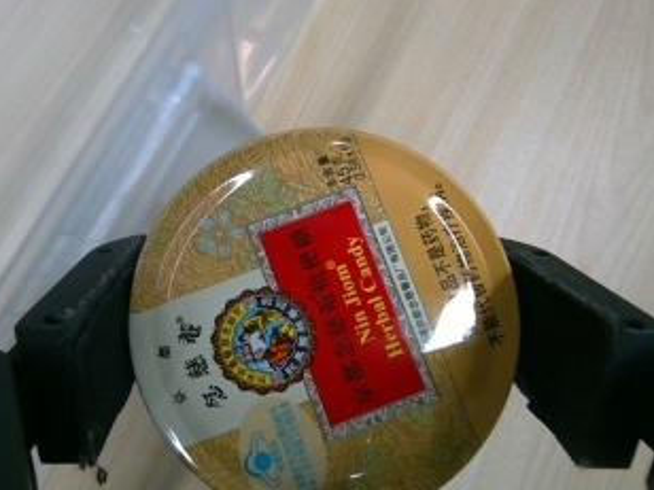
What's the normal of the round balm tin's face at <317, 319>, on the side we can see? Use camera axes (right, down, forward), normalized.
x=0.10, y=-0.05, z=-0.99
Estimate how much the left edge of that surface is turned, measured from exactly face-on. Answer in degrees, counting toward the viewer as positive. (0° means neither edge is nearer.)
5
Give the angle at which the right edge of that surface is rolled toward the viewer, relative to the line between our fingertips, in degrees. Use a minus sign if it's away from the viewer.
1
